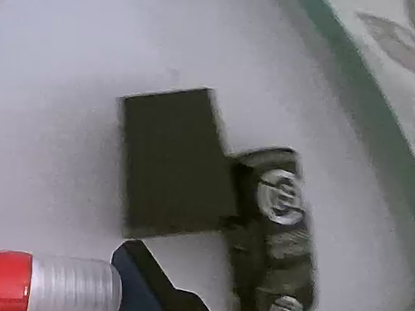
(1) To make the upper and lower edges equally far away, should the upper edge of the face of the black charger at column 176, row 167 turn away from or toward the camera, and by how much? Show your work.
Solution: Normal (right, down, forward): (0.17, -0.33, -0.93)
Result: Turn it toward the camera by 18 degrees
